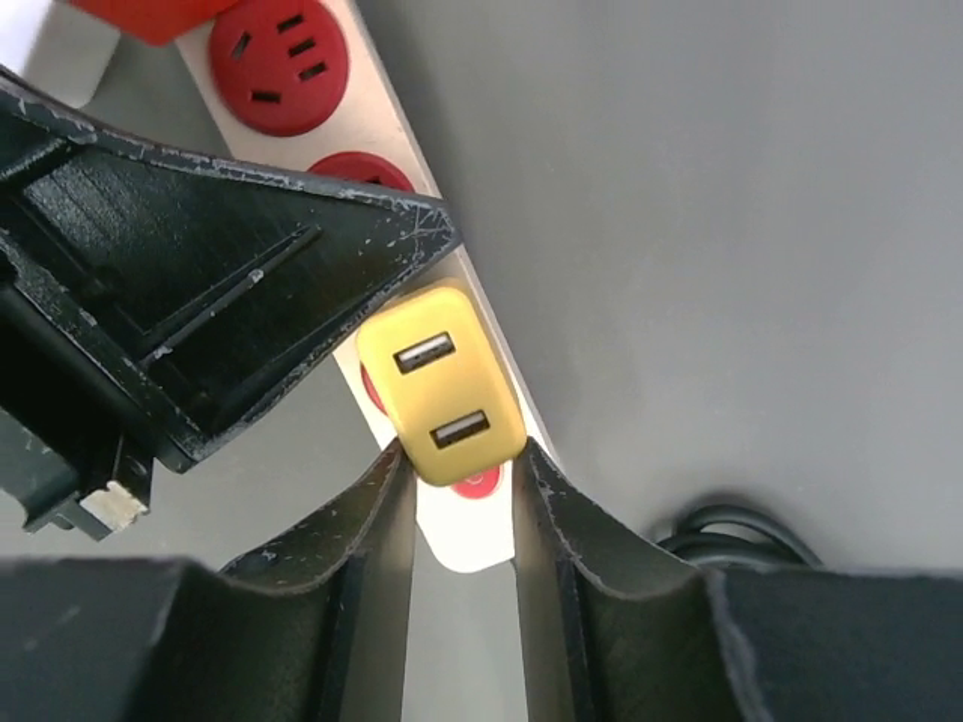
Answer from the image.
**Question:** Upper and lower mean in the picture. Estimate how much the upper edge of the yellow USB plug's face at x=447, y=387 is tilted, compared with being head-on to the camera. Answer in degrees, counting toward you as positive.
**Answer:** 10

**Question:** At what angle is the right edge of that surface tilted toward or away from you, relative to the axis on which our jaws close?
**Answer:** 3 degrees away from me

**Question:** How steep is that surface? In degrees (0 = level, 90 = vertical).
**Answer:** 12 degrees

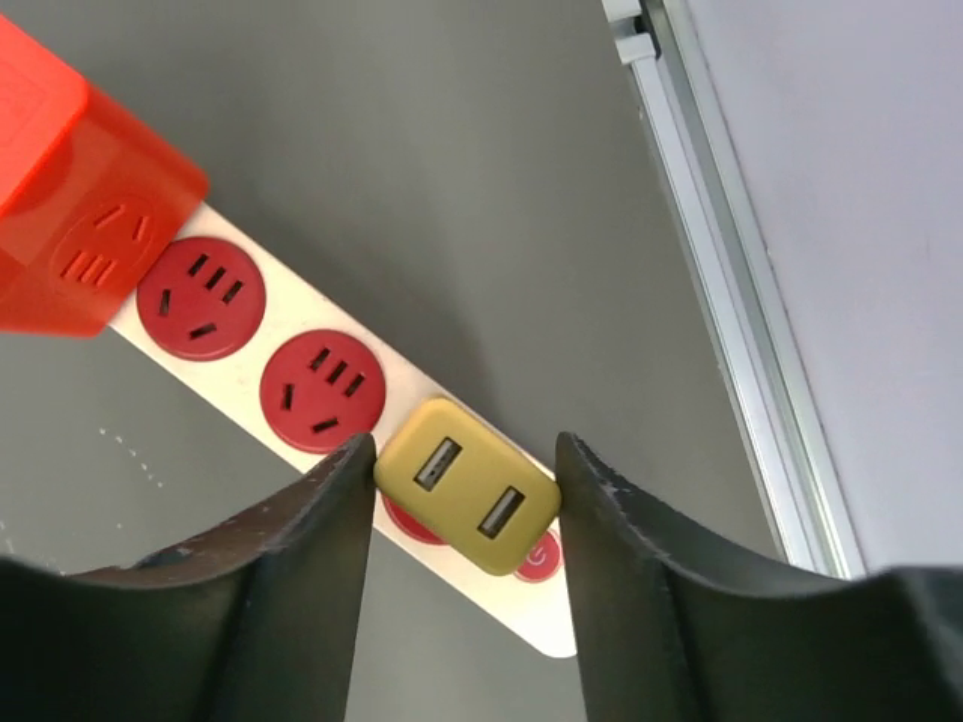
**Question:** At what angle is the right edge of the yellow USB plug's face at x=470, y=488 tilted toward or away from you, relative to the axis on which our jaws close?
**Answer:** 2 degrees away from me

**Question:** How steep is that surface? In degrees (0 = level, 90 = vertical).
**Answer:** 3 degrees

